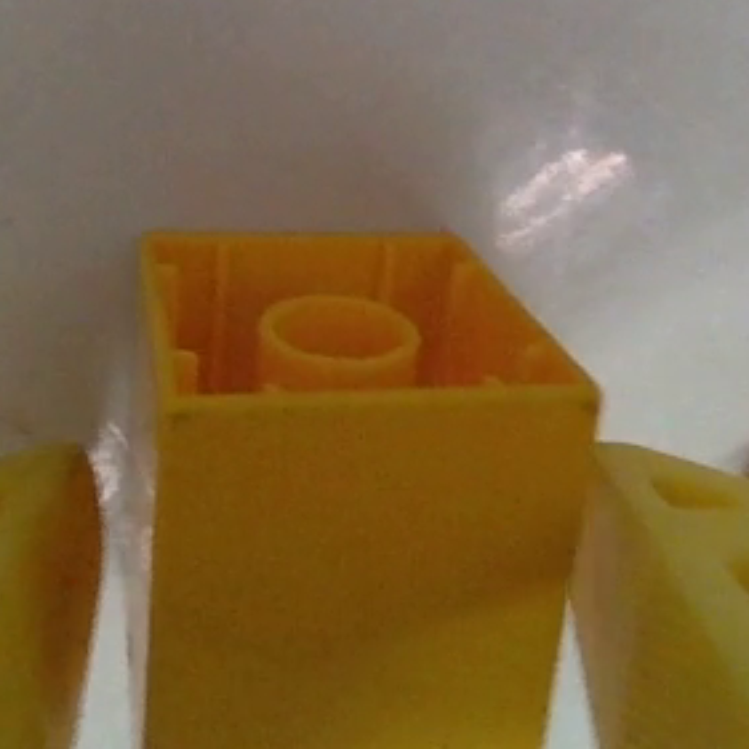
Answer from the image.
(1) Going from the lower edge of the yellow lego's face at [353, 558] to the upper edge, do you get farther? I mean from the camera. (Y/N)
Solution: N
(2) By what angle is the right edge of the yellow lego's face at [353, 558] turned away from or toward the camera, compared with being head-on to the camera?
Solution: away by 16°
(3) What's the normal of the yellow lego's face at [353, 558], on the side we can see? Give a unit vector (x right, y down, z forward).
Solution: x=0.24, y=0.46, z=-0.86
